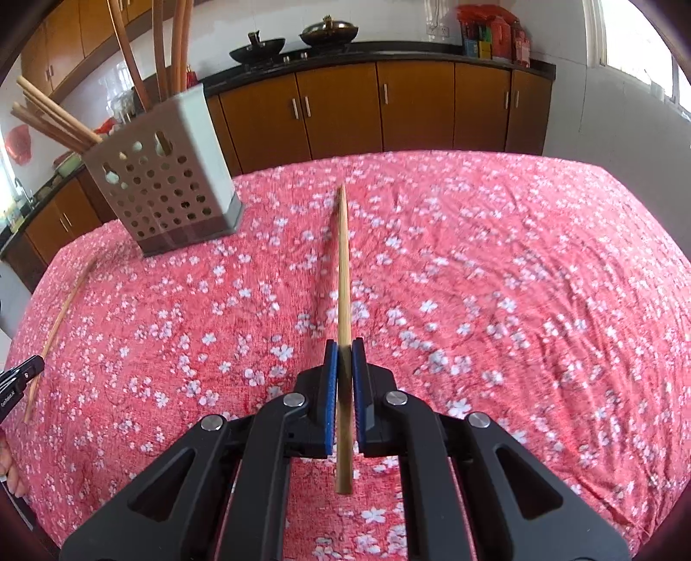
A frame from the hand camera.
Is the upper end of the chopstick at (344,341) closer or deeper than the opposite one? deeper
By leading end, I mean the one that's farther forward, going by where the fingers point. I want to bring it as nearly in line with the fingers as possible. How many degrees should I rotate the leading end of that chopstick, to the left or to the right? turn it 1 degree right
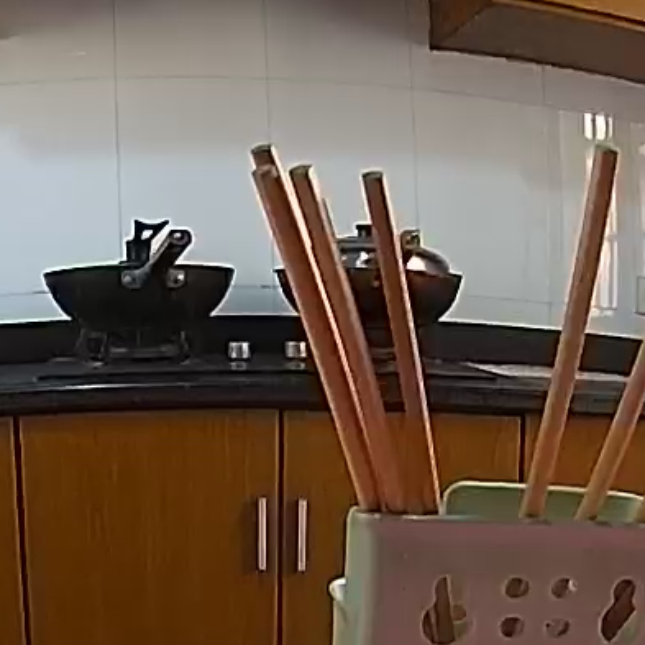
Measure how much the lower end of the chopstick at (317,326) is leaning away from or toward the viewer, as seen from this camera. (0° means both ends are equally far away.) 23 degrees away
